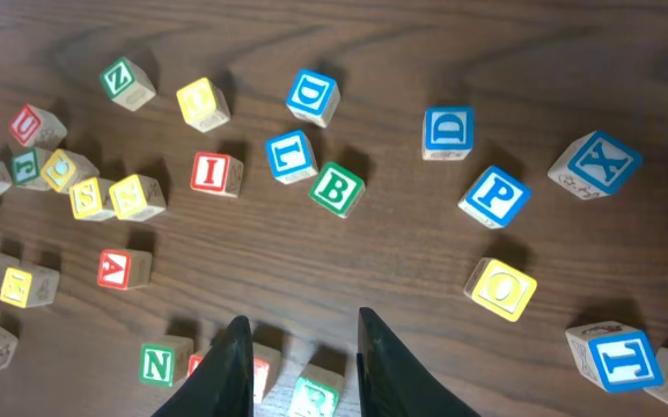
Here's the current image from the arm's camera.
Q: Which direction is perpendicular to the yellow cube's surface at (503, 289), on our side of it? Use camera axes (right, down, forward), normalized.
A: (-0.16, -0.10, -0.98)
